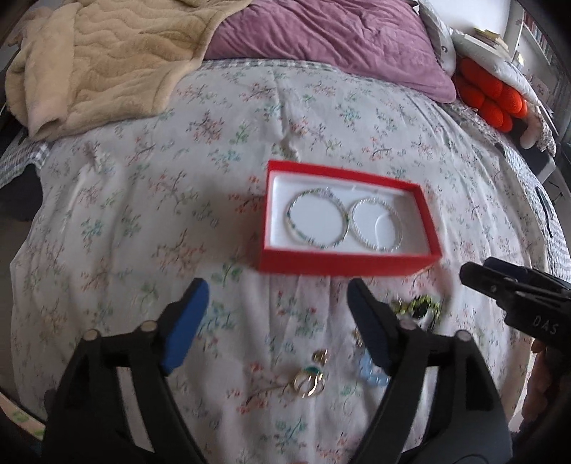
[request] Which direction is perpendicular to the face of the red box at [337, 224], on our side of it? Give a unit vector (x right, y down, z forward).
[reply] x=0.16, y=-0.43, z=-0.89
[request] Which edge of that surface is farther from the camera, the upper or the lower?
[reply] the upper edge
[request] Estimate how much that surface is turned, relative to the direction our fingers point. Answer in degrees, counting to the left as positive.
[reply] -9
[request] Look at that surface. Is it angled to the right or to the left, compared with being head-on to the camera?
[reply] right
